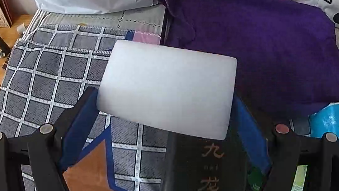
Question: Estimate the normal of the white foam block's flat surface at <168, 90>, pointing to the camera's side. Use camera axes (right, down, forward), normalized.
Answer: x=-0.08, y=-0.13, z=-0.99

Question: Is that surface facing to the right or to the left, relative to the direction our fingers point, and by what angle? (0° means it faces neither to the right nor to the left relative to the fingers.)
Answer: 9 deg left.

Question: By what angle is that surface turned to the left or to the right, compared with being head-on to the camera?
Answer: 5 deg left.

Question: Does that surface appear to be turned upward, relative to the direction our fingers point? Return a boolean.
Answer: True

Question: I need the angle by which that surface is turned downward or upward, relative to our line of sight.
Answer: 9 deg up.

